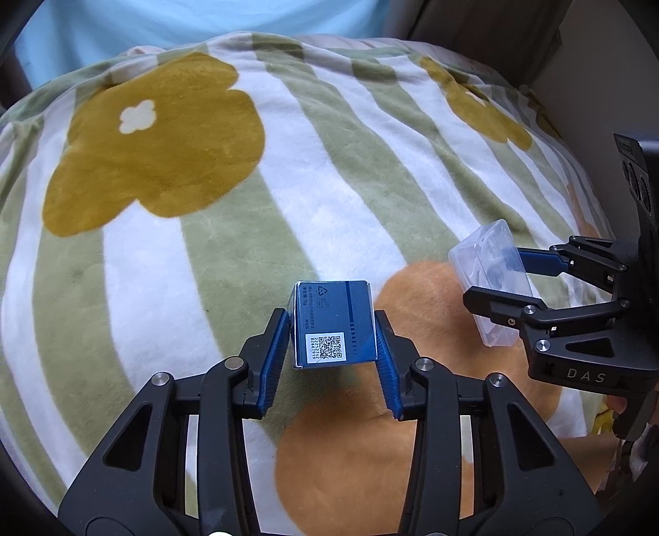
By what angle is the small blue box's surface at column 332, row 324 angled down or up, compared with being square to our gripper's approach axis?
42° up
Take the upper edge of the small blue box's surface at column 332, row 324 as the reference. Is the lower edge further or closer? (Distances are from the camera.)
Closer
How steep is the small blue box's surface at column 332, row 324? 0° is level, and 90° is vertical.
2°
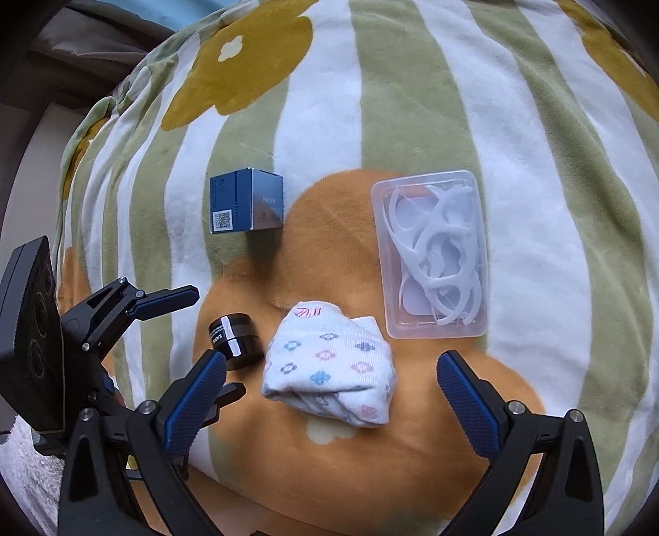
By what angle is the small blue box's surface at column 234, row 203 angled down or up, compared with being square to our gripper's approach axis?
1° up
